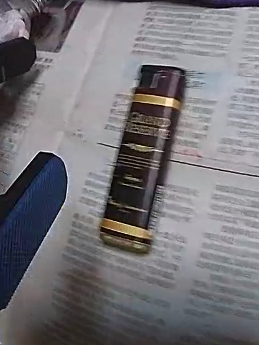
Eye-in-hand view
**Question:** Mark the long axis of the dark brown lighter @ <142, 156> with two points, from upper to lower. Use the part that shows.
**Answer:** <165, 64> and <122, 249>

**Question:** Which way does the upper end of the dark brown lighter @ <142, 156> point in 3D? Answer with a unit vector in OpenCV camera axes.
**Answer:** (0.24, -0.96, 0.15)

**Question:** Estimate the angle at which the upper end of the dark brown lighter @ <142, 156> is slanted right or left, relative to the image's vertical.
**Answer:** 13° right

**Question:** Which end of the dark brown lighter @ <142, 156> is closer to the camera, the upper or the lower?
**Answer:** lower

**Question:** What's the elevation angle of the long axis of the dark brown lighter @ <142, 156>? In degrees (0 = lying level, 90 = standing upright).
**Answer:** 0°

